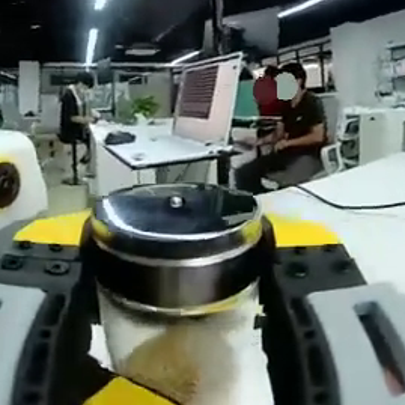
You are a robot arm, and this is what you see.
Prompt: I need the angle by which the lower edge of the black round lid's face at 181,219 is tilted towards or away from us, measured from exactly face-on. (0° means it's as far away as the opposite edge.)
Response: 62 degrees towards us

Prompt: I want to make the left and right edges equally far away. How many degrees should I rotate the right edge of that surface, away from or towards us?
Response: turn it 2 degrees away from us

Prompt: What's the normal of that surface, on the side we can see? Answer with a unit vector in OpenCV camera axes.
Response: (0.00, -0.91, -0.42)

